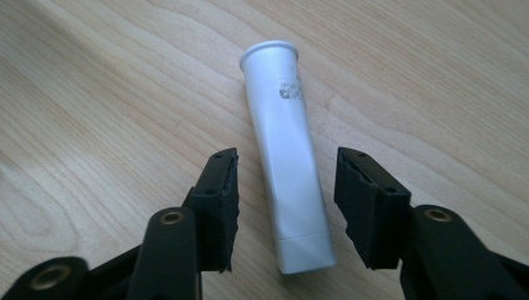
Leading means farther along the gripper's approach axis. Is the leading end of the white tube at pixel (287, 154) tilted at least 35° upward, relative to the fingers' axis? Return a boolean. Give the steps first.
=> Ends: upper (262, 42); lower (311, 270)
Axis, lower to upper (right, down, forward): [-0.19, -0.96, 0.23]
Fingers: [-0.01, -0.30, 0.96]
Result: true
